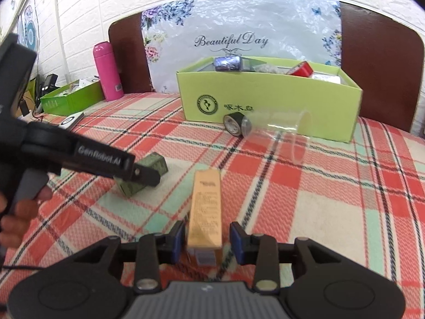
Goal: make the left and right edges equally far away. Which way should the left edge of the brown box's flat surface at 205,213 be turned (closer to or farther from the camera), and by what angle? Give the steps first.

Normal (right, down, forward): x=-0.04, y=-0.82, z=-0.57
Result: turn it 5° closer to the camera

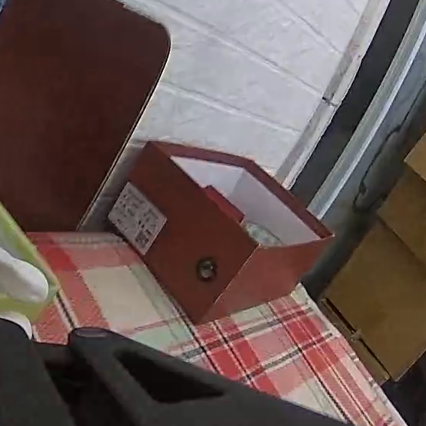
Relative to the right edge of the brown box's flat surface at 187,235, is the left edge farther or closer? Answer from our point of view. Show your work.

Normal (right, down, forward): x=-0.48, y=0.01, z=-0.88
Result: farther

